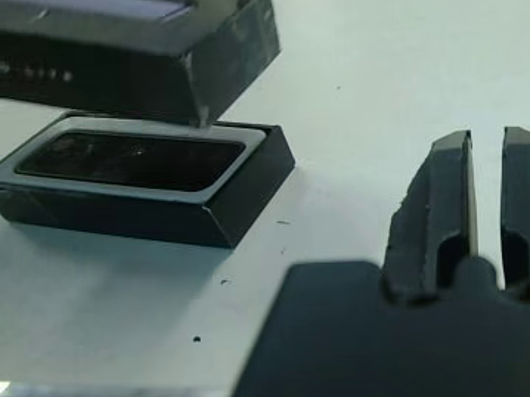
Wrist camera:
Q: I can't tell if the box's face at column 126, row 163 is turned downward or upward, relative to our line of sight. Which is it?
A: up
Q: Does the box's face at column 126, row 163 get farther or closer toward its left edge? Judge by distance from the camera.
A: farther
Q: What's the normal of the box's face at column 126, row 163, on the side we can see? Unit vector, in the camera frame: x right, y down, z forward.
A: [-0.33, -0.72, -0.61]
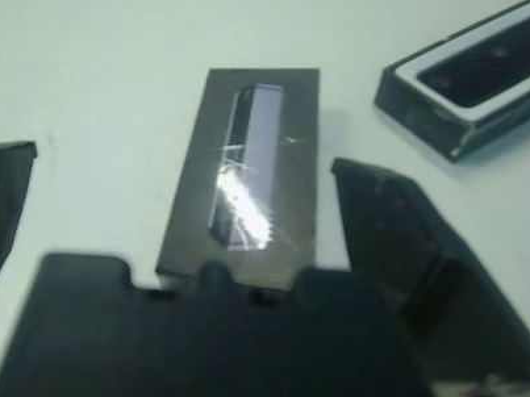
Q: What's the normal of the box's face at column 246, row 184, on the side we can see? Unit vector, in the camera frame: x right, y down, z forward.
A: [0.00, -0.57, -0.82]
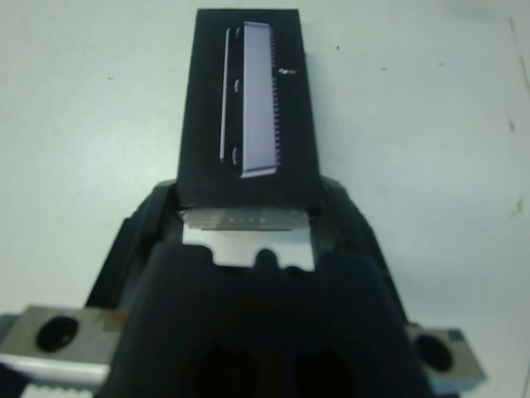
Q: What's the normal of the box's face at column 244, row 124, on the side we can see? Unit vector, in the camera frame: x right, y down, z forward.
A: [0.05, -0.35, -0.94]
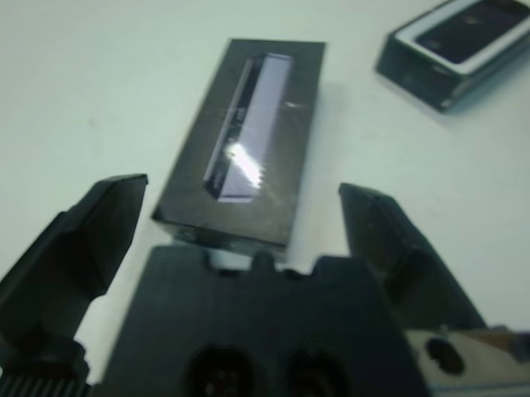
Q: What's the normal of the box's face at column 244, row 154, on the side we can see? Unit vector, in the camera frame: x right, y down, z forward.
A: [-0.03, -0.46, -0.89]
